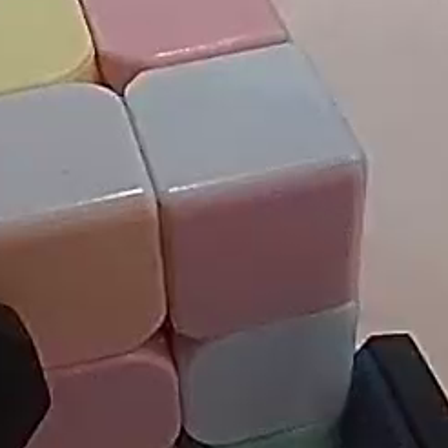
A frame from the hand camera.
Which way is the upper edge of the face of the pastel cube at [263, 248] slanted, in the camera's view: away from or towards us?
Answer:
towards
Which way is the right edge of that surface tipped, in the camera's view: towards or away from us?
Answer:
away
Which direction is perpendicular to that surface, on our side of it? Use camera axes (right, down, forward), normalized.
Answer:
[0.28, 0.63, -0.72]
